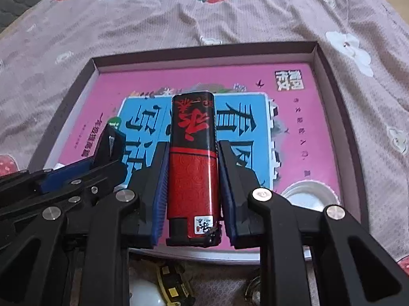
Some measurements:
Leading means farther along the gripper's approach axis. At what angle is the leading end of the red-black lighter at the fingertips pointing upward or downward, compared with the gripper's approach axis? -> 35° upward
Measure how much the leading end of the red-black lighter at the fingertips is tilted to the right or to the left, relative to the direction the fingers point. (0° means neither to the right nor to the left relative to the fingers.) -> 3° to the left
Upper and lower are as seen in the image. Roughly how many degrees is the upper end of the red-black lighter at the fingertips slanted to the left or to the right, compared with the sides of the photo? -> 3° to the left
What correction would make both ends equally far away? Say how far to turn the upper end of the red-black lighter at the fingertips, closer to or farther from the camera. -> Turn it 23° closer to the camera
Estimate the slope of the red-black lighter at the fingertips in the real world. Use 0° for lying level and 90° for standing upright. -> 4°
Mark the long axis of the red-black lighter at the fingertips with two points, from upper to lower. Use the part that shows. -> (x=190, y=92) and (x=197, y=247)
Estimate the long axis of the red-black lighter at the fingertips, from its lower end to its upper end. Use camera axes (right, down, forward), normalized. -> [-0.06, -0.91, 0.42]
